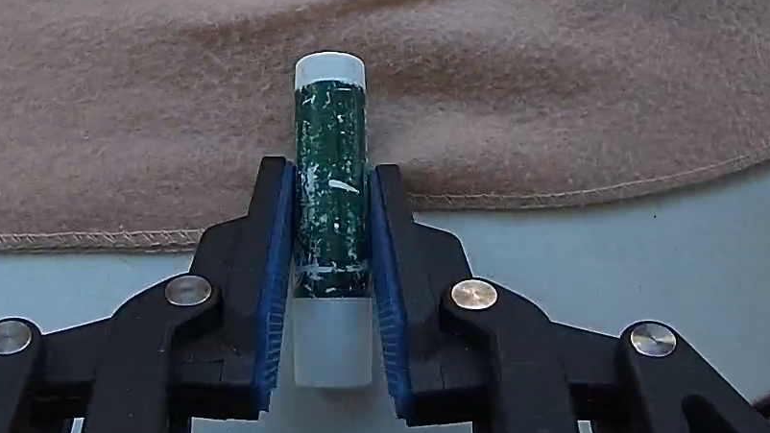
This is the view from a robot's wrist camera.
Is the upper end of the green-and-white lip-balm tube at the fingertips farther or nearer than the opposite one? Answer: farther
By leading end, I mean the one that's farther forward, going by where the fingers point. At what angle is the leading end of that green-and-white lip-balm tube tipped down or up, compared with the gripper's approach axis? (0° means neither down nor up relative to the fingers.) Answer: up by 45 deg
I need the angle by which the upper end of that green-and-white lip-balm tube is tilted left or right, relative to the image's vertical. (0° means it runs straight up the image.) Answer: left by 1 deg
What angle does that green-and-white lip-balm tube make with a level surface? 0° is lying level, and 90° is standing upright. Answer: 4 deg
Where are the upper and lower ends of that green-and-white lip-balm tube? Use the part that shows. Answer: (x=327, y=52) and (x=334, y=389)
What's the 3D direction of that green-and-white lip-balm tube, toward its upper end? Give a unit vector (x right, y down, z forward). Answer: x=-0.05, y=-0.98, z=0.18
